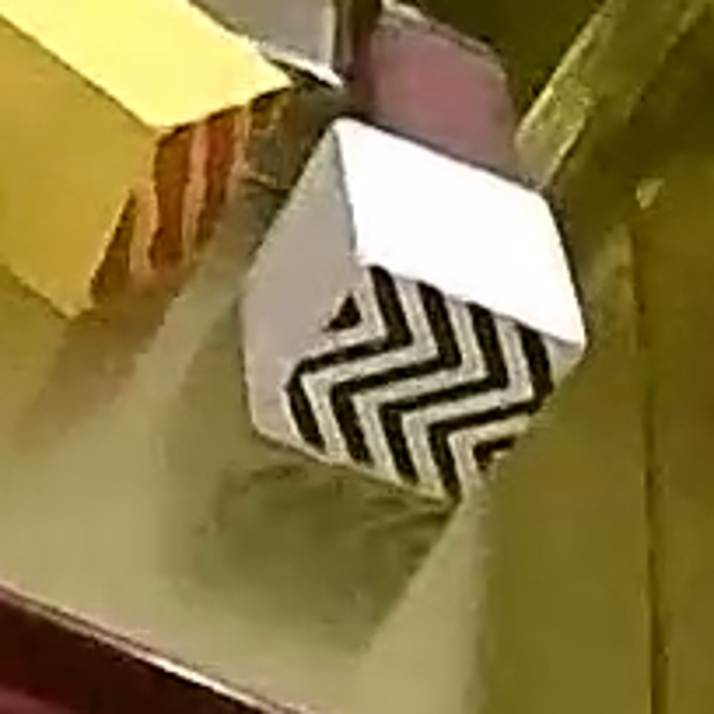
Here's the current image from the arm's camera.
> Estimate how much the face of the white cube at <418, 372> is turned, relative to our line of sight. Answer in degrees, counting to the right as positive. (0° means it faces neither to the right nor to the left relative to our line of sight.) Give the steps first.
Normal (right, down, forward): (0.00, 0.66, -0.75)
Result: 2
